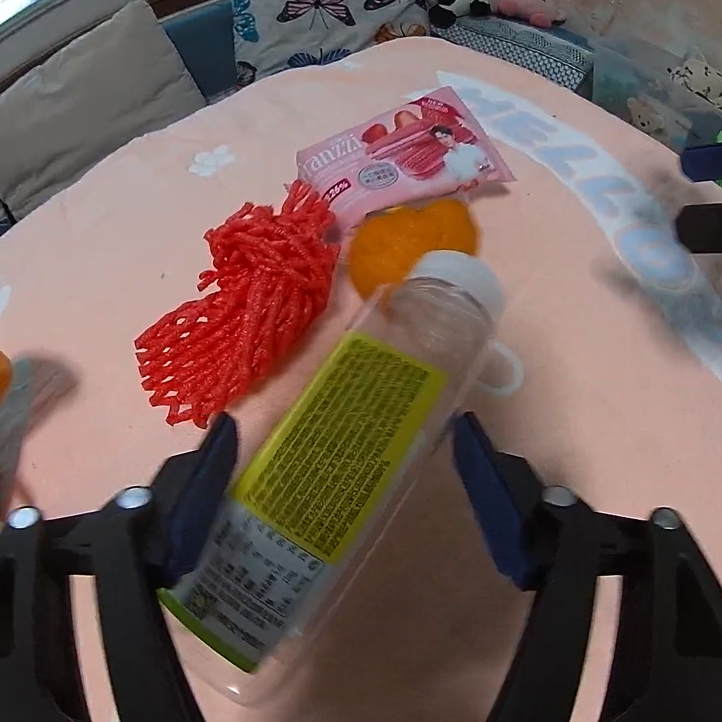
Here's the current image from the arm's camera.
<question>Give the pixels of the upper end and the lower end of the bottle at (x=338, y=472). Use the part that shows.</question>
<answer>(x=469, y=254) and (x=191, y=673)</answer>
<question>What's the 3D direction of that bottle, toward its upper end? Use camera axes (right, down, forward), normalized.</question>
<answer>[0.51, -0.76, 0.40]</answer>
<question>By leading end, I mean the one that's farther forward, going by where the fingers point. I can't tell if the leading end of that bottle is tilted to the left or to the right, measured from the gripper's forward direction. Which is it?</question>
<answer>Right</answer>
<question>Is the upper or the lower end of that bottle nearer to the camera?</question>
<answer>Lower</answer>
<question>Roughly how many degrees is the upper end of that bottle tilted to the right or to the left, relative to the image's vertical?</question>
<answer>34 degrees right</answer>
